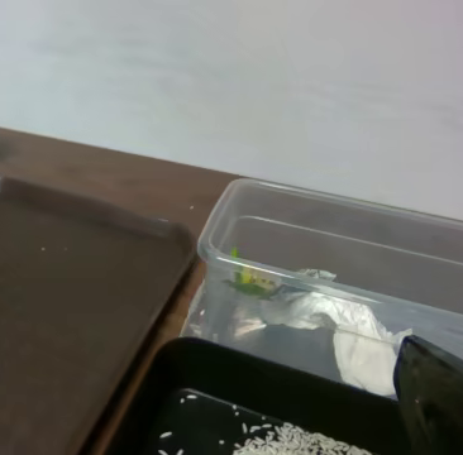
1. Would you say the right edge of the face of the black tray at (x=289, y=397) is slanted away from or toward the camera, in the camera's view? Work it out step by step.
Normal (right, down, forward): x=-0.22, y=0.31, z=-0.92
Result: toward the camera
